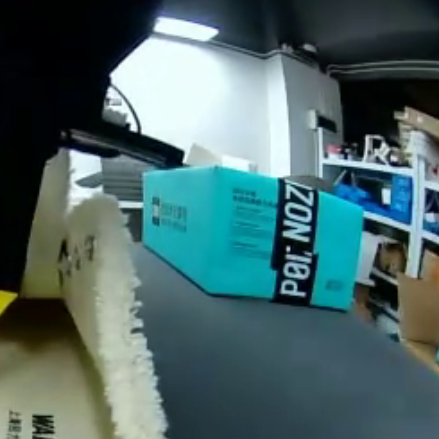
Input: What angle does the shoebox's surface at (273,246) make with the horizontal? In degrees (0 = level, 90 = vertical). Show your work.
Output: Normal (right, down, forward): [0.39, 0.11, -0.91]
Up: [0.09, -0.99, -0.04]
Result: 88 degrees
